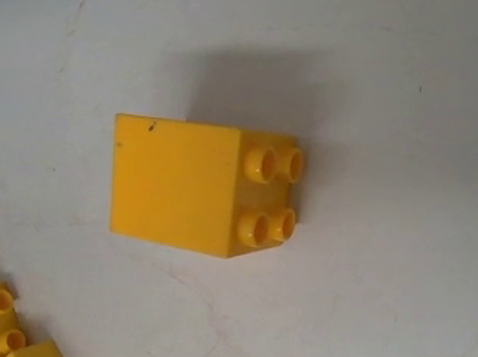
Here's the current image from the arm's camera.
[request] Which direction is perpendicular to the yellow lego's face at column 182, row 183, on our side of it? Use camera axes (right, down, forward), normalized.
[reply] [-0.50, 0.01, -0.87]
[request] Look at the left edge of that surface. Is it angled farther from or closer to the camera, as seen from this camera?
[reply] Farther
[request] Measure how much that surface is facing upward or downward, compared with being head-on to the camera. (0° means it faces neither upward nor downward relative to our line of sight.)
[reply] Down by 1°
